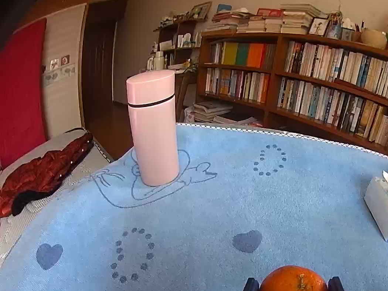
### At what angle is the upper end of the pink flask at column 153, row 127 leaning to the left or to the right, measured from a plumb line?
right by 1 deg

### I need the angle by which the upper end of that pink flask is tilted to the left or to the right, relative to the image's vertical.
left by 5 deg

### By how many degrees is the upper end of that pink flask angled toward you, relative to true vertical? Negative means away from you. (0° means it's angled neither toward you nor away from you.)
4

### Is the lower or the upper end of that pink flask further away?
lower

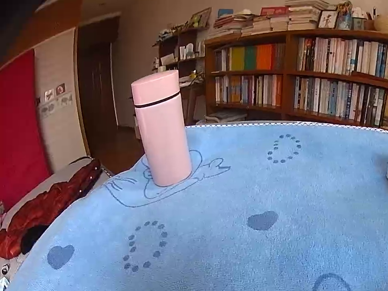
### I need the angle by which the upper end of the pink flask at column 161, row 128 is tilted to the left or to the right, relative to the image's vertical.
left by 12 deg

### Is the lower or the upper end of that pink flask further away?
lower

